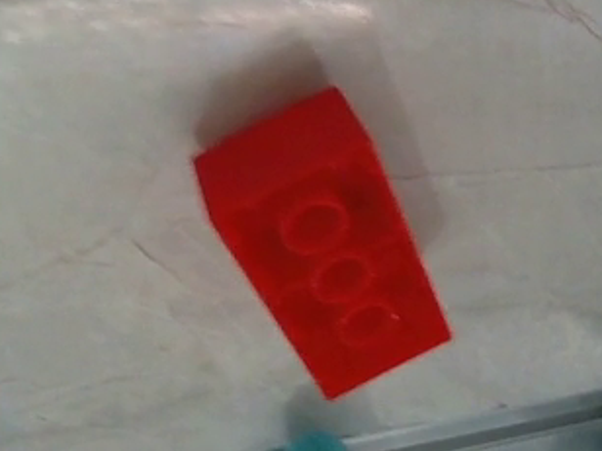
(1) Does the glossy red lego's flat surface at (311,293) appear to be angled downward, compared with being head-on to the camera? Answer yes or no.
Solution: Yes.
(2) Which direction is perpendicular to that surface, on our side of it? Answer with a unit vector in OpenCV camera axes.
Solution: [0.31, 0.63, -0.72]
